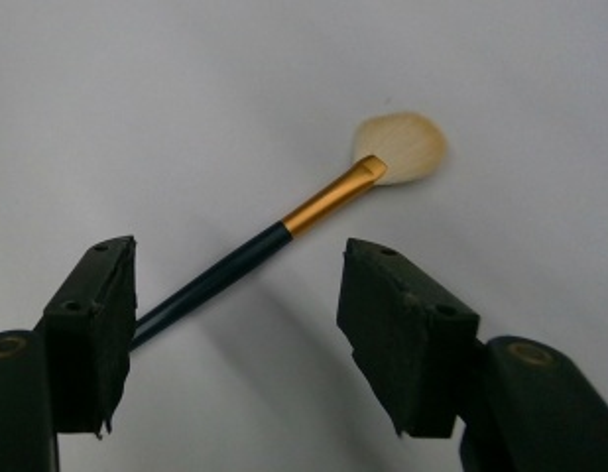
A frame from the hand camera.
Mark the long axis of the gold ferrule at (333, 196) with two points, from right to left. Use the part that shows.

(383, 161) and (287, 229)

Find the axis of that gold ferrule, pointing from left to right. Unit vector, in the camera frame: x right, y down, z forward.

x=0.80, y=-0.57, z=0.20

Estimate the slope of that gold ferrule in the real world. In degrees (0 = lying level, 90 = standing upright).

0°

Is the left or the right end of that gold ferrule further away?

right

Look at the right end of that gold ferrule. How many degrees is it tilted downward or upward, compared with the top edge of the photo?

up by 35°

